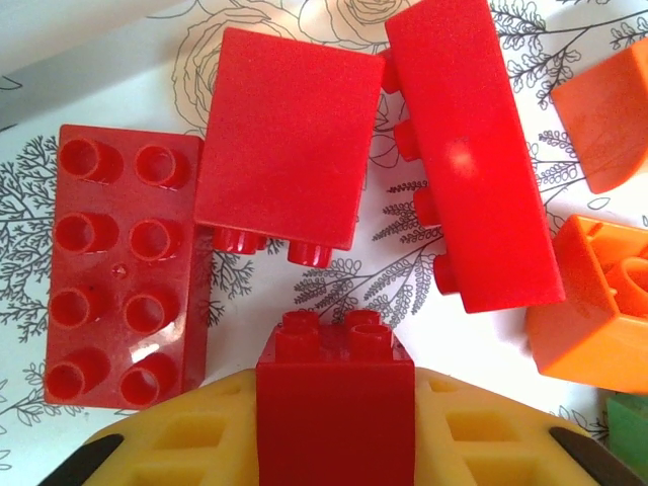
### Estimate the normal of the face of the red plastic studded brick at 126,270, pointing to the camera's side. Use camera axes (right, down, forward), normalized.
[0.03, 0.05, -1.00]

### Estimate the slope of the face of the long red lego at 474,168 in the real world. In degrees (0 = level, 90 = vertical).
20°

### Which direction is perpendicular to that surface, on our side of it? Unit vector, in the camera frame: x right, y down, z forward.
[-0.31, 0.12, -0.94]

